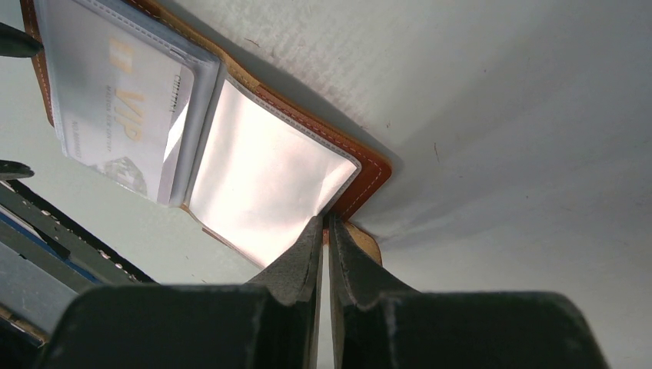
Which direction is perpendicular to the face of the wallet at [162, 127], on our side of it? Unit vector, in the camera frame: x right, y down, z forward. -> (-0.22, 0.64, -0.74)
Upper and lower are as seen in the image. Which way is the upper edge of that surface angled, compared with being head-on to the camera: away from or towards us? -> Towards
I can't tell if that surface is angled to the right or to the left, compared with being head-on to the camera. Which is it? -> Left
